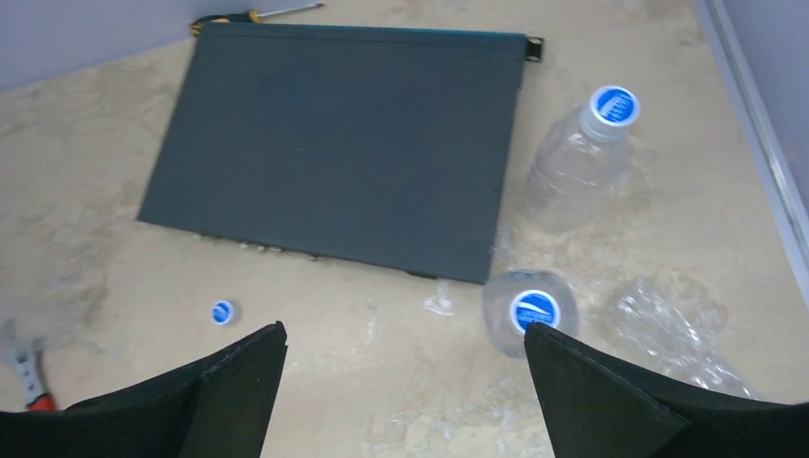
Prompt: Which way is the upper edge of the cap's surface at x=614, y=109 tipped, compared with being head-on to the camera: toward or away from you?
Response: Away from me

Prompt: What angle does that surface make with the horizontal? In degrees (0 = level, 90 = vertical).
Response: 5°

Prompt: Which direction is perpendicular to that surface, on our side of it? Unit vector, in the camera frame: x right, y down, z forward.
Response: [-0.19, -0.14, -0.97]

